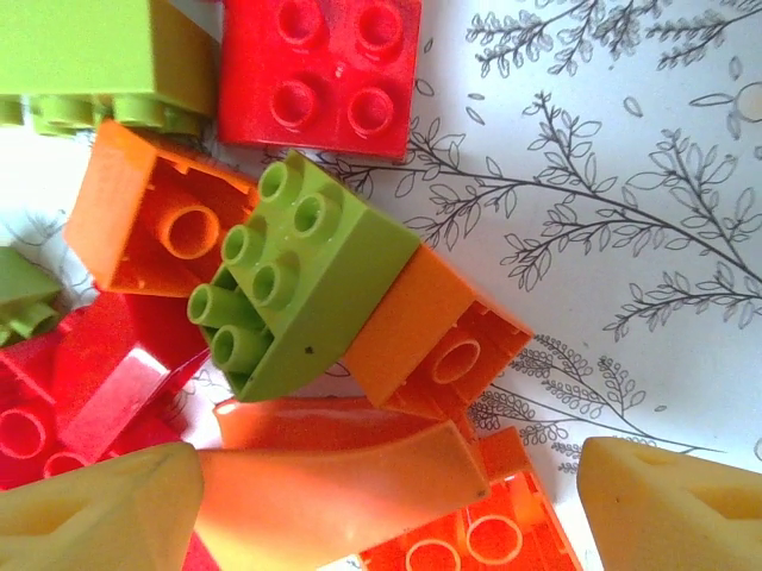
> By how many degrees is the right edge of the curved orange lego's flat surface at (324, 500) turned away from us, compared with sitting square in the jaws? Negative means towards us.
1
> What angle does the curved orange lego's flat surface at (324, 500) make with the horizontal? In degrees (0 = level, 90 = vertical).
8 degrees
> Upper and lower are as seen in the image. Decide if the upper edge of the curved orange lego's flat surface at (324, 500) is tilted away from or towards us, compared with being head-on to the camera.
towards us
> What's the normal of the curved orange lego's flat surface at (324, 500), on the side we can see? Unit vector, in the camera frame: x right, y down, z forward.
[0.01, 0.29, -0.96]
